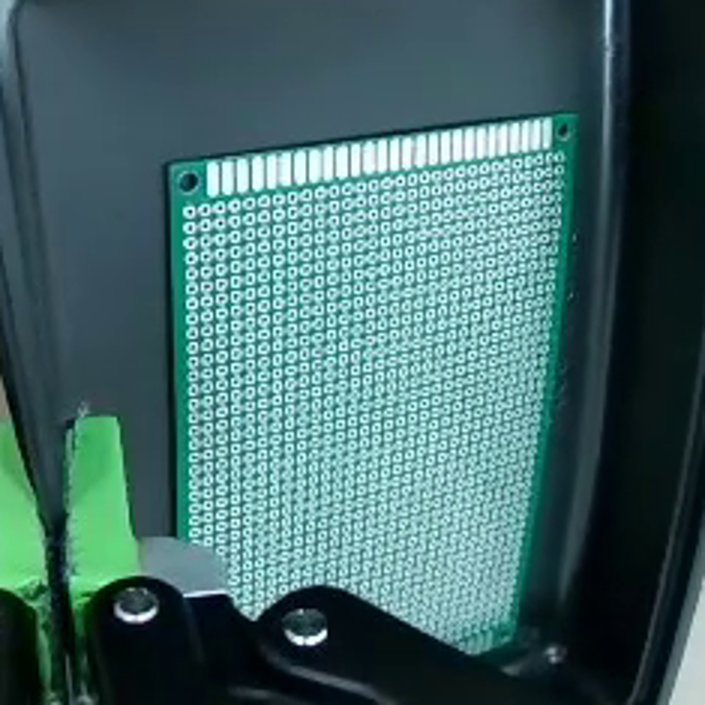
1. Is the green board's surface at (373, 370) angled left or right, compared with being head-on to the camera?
right
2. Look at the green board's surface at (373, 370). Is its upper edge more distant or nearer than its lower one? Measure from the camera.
nearer
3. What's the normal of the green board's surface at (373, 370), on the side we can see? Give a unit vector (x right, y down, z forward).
(0.45, 0.41, -0.80)
